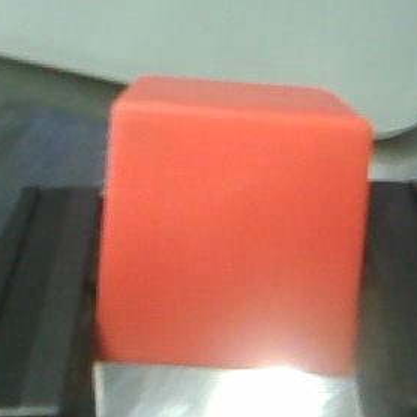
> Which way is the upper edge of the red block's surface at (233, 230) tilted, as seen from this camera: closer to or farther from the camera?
closer
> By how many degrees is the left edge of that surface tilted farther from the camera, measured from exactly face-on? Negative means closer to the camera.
-3
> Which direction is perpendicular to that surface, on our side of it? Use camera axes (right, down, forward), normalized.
(0.01, 0.29, -0.96)
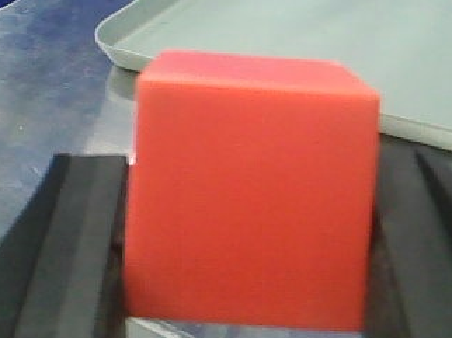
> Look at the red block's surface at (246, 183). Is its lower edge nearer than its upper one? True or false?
false
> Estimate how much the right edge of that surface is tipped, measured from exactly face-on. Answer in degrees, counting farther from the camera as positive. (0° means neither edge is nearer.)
3
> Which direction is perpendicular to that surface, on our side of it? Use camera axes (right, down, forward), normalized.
(0.02, 0.43, -0.90)
